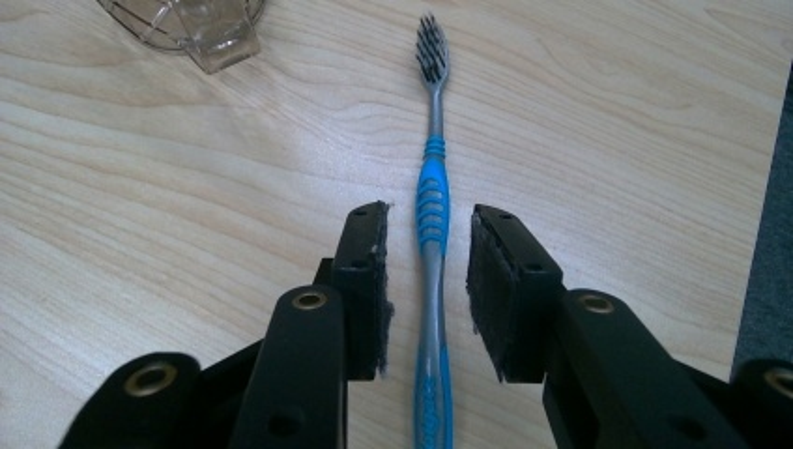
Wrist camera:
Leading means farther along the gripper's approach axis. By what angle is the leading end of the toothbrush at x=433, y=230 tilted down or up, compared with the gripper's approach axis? Up by 54 deg.
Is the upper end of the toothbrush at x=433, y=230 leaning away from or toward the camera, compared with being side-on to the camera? Away.
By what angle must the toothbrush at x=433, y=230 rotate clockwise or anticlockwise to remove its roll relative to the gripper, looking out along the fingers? Turn it anticlockwise by 2 deg.
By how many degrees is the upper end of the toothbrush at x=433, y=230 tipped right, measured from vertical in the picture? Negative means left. 0
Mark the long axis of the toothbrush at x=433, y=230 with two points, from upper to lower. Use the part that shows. x=434, y=15 and x=431, y=448
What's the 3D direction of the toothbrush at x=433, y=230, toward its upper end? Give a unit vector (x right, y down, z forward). (0.04, -0.95, 0.31)
